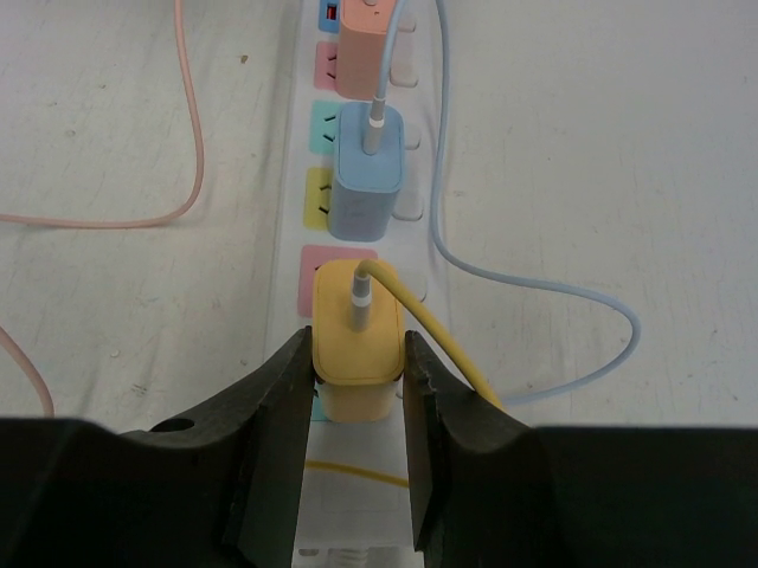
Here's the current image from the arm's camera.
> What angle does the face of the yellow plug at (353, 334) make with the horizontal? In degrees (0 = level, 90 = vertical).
8°
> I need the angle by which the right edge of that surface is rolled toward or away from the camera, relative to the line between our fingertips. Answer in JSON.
{"direction": "away", "degrees": 2}
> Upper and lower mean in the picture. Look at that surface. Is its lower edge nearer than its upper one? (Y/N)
Y
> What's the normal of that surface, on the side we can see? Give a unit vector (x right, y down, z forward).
(0.04, -0.33, -0.94)
